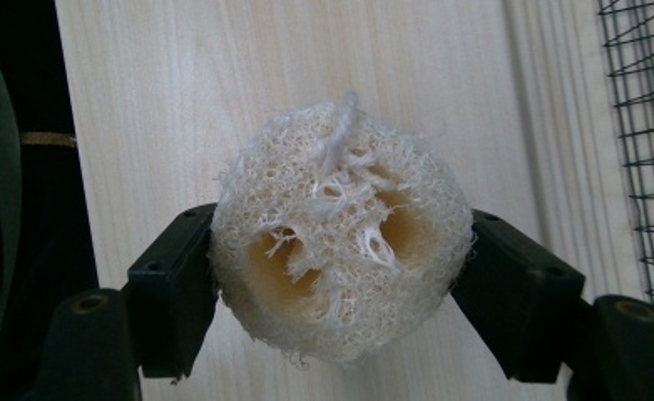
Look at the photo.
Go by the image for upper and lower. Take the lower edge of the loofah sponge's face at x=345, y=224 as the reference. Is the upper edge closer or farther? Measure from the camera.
Closer
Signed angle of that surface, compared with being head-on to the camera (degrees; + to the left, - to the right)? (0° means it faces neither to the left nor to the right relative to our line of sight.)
-8
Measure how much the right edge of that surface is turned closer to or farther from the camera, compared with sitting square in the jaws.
0 deg
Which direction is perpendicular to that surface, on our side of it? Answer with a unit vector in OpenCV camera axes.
x=0.09, y=0.18, z=-0.98
